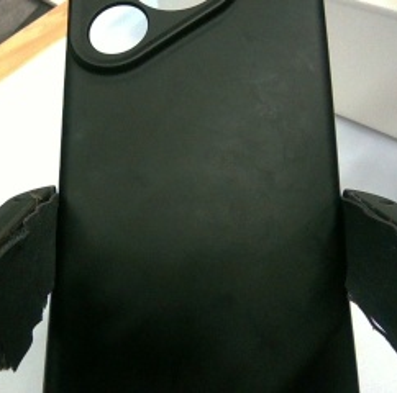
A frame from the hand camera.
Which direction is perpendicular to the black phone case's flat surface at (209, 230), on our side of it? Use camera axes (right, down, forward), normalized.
[0.02, -0.13, -0.99]

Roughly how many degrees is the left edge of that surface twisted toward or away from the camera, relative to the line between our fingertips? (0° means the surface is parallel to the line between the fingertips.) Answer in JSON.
{"direction": "away", "degrees": 4}

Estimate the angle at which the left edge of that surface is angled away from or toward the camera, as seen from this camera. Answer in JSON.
{"direction": "toward", "degrees": 3}

